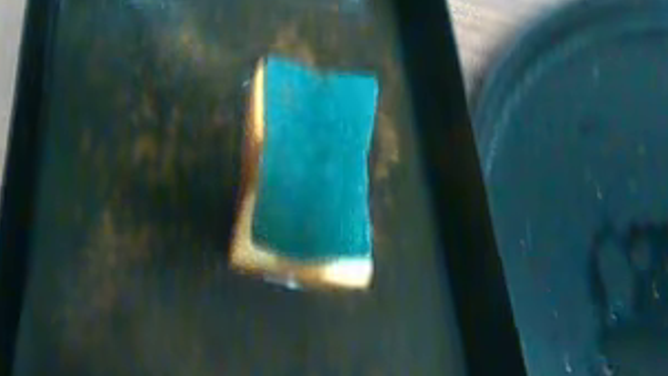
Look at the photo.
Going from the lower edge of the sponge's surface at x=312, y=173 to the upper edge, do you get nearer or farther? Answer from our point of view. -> Farther
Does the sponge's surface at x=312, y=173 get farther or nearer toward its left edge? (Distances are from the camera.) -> Nearer
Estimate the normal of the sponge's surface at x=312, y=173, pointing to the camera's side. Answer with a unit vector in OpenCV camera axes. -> x=0.29, y=-0.43, z=-0.85
